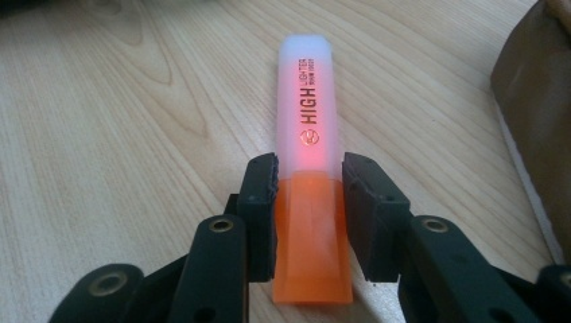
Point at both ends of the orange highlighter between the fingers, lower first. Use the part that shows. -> (310, 303) and (305, 34)
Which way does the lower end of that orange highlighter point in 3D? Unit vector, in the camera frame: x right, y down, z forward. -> x=-0.02, y=0.89, z=-0.46
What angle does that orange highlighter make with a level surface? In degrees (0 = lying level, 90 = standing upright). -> 4 degrees.
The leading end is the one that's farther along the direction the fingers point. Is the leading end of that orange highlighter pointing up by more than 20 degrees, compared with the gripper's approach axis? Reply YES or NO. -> YES
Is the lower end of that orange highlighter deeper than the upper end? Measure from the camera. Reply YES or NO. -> NO
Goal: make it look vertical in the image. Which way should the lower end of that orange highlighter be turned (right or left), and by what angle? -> Turn it 1 degree left.
